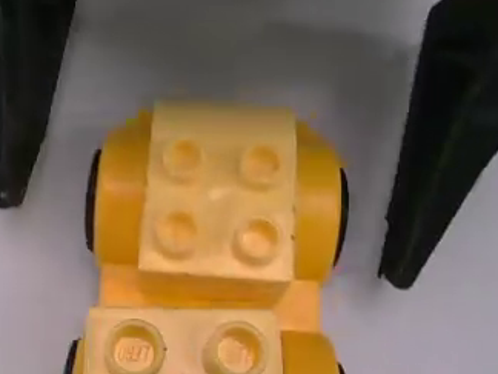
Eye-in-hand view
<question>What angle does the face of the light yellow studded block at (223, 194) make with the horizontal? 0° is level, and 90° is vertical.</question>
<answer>2 degrees</answer>
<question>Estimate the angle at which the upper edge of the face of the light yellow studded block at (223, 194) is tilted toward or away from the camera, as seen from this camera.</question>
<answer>21 degrees away from the camera</answer>
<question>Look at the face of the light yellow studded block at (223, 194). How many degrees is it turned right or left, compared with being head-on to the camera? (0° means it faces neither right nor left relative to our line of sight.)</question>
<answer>4 degrees right</answer>
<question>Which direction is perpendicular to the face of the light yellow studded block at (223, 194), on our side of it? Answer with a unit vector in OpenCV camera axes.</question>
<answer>(0.10, -0.36, -0.93)</answer>
